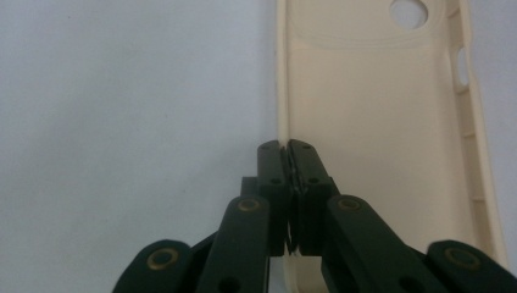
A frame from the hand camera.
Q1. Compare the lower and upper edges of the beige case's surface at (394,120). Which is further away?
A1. upper

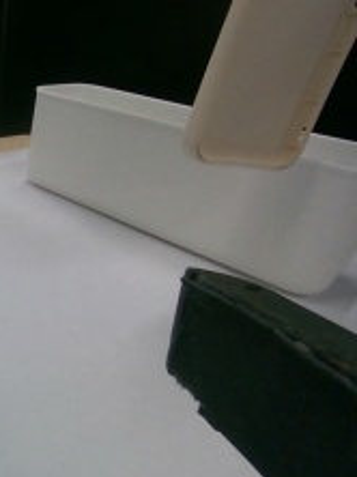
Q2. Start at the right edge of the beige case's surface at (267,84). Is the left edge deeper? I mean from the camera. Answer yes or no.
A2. no

